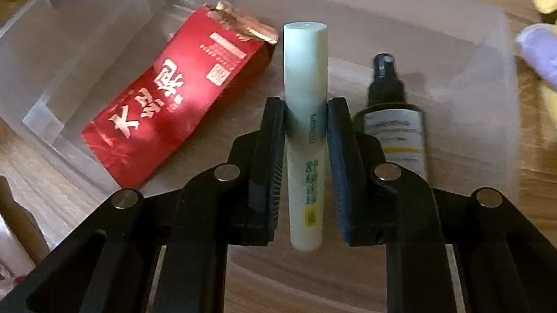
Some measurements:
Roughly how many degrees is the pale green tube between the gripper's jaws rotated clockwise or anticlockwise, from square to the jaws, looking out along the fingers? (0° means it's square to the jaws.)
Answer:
1 deg anticlockwise
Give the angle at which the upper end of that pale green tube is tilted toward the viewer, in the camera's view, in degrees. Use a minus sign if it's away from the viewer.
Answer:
32
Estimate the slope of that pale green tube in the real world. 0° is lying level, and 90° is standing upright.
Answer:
54 deg
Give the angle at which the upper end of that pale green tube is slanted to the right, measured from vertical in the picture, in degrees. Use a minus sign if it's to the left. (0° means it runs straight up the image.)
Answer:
-1
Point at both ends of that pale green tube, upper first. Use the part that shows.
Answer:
[304, 22] and [307, 251]
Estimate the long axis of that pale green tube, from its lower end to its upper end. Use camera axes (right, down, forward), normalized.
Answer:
x=-0.04, y=-0.85, z=-0.52
